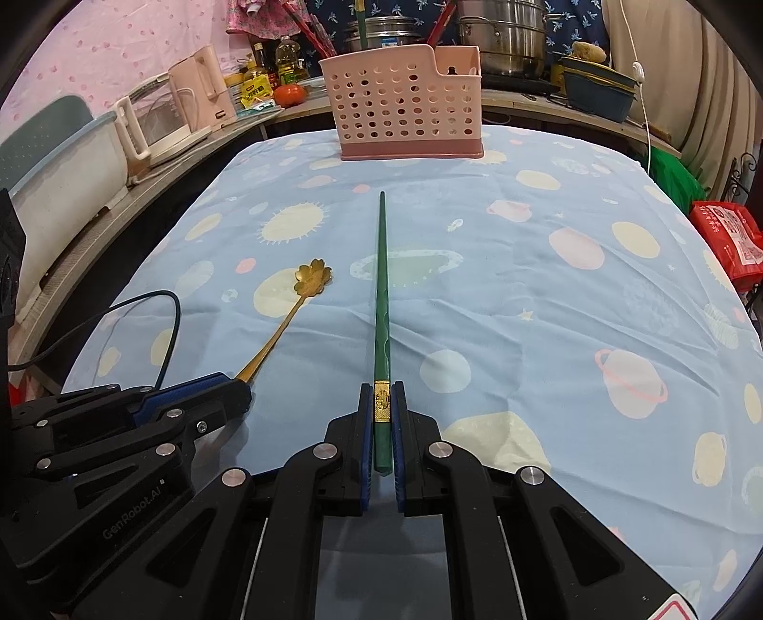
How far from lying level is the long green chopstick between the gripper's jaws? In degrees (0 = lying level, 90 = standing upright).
4°.

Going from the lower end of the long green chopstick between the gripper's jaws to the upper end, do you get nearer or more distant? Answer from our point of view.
More distant.

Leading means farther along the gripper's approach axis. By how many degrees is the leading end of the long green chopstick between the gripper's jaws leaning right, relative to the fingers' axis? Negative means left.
0

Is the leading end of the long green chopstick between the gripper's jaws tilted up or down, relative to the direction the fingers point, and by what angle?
32° up.

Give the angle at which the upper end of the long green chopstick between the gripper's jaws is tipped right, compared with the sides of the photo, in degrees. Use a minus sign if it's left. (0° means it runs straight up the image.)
0

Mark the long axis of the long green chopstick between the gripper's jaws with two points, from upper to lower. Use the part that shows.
(x=382, y=191) and (x=382, y=475)

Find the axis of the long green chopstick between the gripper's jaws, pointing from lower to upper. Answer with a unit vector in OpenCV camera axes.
x=0.00, y=-0.71, z=0.71

